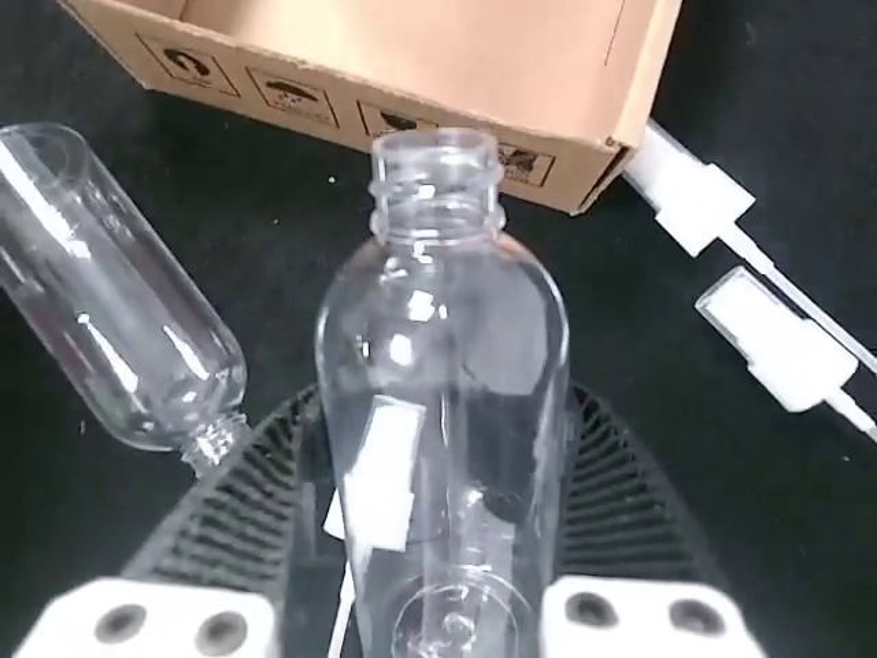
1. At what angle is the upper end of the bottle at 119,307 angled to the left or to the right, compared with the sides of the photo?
left by 32°
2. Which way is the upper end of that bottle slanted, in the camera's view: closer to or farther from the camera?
farther
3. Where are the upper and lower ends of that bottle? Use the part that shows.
7,127 and 217,462
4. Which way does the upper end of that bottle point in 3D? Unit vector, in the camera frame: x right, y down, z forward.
[-0.56, -0.82, 0.07]
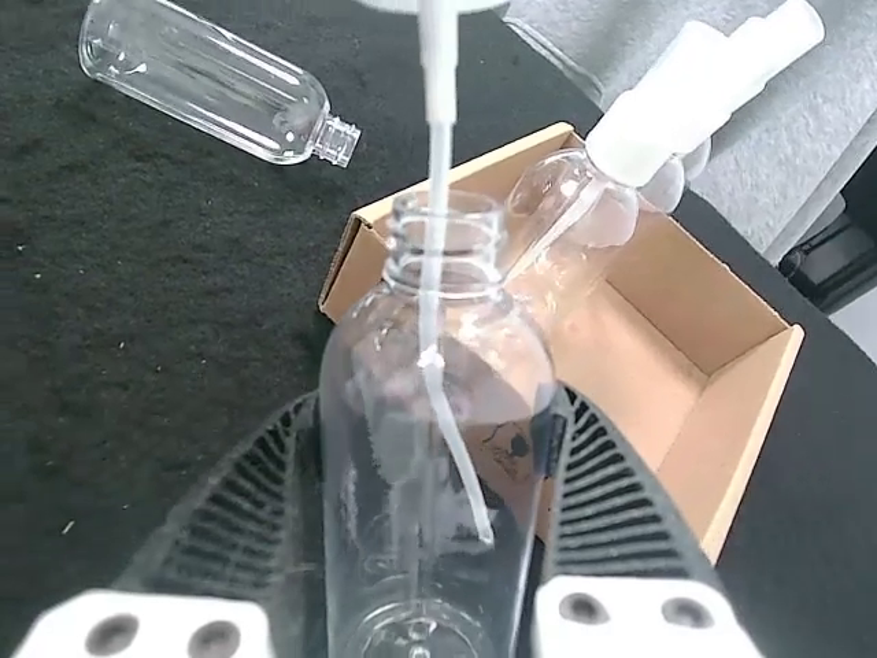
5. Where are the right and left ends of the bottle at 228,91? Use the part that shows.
353,149 and 82,24
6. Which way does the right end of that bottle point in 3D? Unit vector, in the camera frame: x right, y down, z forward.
[0.89, 0.35, 0.28]
